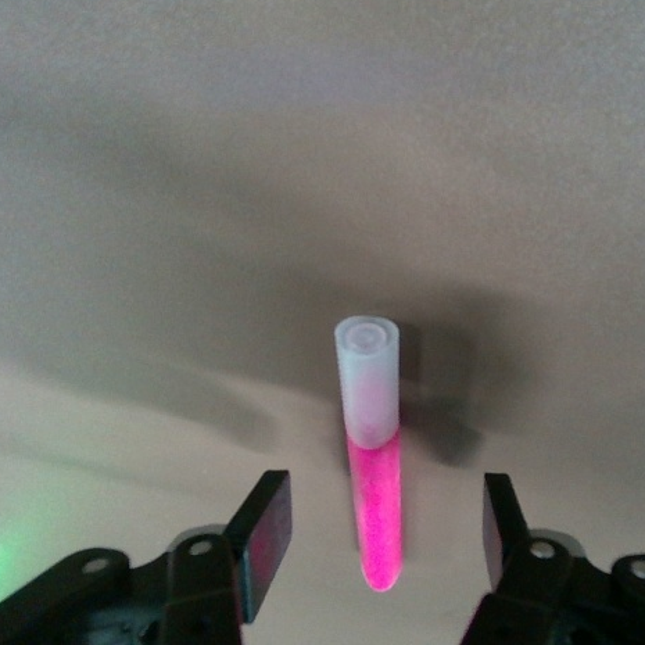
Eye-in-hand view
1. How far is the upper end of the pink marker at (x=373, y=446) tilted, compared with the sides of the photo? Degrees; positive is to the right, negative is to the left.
-4
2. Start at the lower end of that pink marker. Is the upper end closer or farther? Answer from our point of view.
closer
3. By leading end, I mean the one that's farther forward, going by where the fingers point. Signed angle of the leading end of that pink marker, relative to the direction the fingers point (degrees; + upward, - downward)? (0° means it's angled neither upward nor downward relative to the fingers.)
-55
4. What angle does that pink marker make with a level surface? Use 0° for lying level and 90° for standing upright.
0 degrees
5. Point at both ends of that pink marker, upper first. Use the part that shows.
(x=364, y=316) and (x=383, y=591)
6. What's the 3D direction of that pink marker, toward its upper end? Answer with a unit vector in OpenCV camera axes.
[-0.10, -0.76, -0.65]
